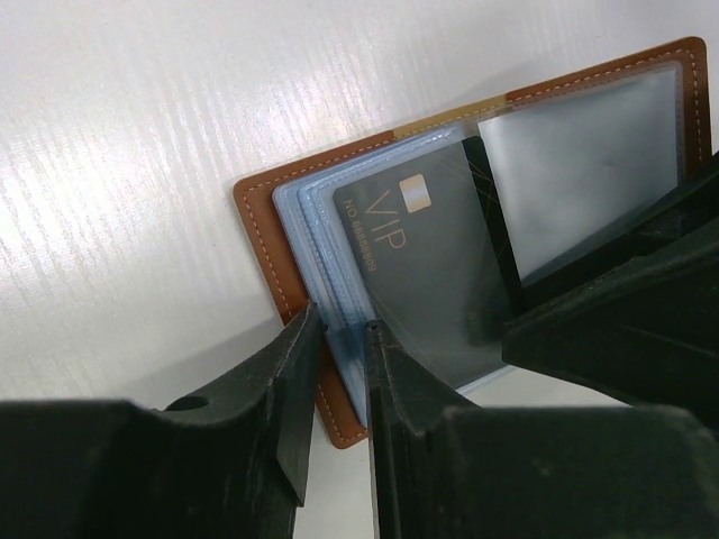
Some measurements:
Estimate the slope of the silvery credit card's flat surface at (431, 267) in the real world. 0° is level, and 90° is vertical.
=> 10 degrees
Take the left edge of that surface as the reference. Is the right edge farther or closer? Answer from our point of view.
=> farther
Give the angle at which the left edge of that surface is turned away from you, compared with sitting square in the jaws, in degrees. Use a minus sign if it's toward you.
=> -12
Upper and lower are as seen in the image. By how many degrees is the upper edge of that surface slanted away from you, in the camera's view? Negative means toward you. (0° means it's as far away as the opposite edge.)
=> -11
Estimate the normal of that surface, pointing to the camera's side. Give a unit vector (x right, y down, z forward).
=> [0.19, 0.19, -0.96]
